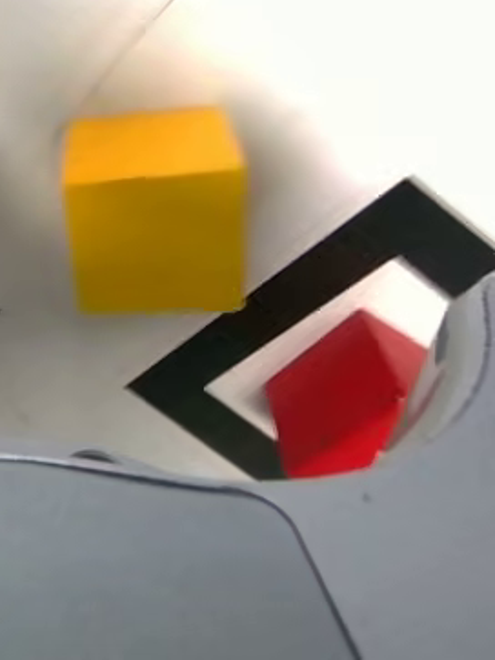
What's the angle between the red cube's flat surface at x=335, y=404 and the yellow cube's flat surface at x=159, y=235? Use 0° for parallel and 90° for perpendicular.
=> 88°
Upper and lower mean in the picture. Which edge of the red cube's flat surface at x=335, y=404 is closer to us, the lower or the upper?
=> lower
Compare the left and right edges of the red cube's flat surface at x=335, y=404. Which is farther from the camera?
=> left
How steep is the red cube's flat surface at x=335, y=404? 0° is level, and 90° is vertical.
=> 88°
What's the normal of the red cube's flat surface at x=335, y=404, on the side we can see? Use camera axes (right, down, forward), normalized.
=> (-0.74, -0.48, -0.46)
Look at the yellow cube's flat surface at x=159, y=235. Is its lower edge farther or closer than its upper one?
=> farther
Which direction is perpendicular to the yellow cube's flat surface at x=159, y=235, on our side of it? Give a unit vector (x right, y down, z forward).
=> (0.14, 0.60, -0.79)
